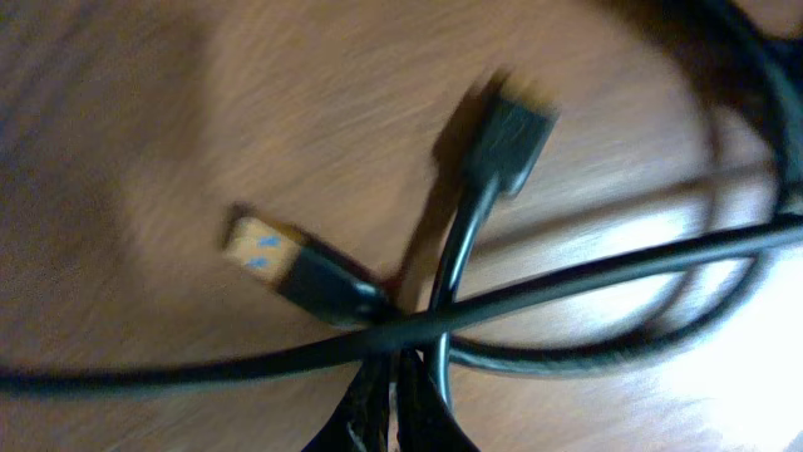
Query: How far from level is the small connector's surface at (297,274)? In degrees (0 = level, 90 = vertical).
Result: 4 degrees
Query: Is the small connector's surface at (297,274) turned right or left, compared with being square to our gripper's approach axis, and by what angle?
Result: 3 degrees left
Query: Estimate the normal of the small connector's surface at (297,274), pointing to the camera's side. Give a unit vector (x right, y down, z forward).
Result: (-0.05, 0.02, -1.00)
